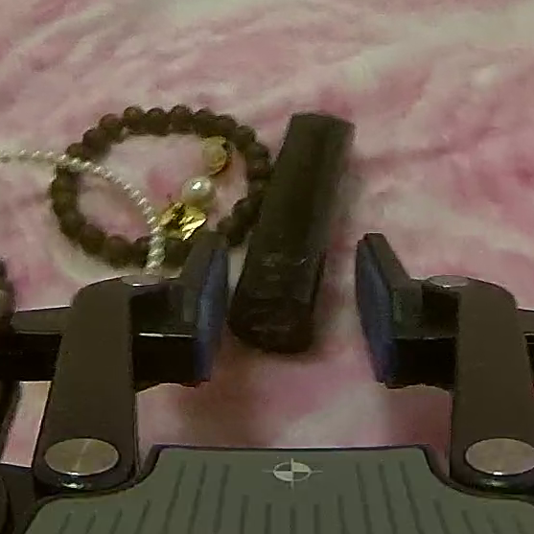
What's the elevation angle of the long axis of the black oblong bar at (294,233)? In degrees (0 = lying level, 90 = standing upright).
1 degree
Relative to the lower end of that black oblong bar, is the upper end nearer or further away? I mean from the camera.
further away
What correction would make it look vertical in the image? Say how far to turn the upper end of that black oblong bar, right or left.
turn it 13 degrees left
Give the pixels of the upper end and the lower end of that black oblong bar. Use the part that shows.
(322,113) and (266,352)
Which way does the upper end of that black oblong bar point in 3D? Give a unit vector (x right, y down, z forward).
x=0.20, y=-0.78, z=0.59
